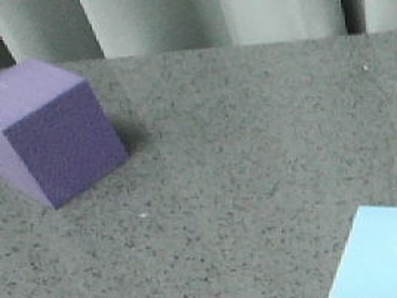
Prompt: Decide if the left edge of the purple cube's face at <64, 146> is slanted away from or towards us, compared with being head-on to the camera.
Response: Towards.

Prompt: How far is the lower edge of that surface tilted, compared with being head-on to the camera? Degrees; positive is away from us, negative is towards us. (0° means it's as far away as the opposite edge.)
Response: 16

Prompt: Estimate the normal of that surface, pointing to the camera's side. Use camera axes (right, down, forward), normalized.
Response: (0.63, 0.24, -0.74)

